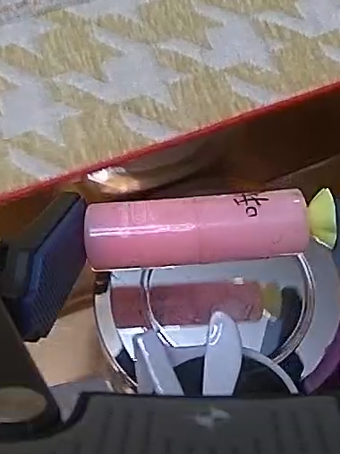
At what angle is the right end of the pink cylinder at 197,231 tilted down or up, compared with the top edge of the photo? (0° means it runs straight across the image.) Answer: up by 5°
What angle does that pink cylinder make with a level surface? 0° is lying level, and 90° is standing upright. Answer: 3°
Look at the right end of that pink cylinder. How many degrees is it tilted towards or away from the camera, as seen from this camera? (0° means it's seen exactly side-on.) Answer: away from the camera by 4°
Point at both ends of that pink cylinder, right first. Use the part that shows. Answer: 308,219 and 85,239
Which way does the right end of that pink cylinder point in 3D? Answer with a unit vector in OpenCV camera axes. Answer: x=1.00, y=-0.09, z=0.03
